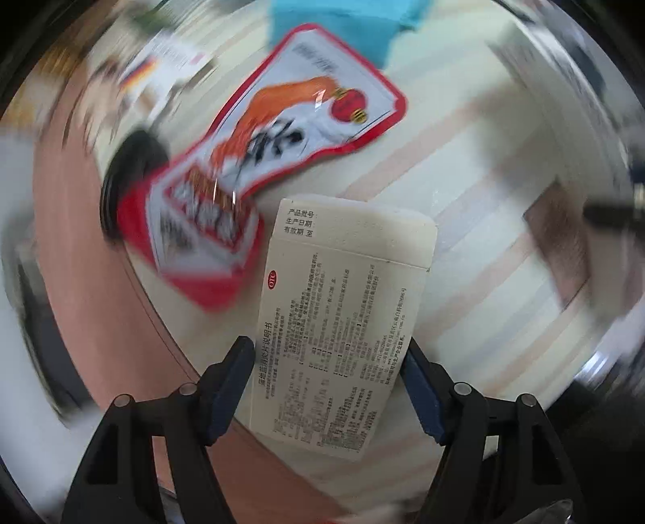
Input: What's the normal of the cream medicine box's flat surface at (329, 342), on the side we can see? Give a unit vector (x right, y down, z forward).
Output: (-0.18, 0.01, -0.98)
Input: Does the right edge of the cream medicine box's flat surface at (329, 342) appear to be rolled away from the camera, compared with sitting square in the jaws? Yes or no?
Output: no
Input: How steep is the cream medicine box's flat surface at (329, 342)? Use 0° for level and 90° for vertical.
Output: 1 deg
